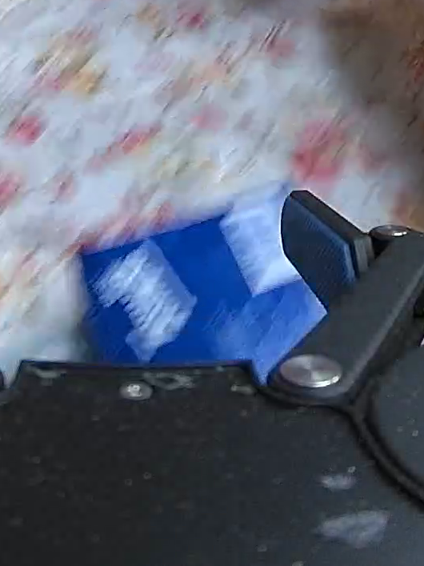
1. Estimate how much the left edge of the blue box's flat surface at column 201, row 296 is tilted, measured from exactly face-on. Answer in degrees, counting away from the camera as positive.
6
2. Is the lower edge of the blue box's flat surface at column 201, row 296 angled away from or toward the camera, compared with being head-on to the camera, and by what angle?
Toward the camera by 28°
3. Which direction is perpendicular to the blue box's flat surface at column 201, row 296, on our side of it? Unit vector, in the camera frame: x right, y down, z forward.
[-0.08, -0.49, -0.87]
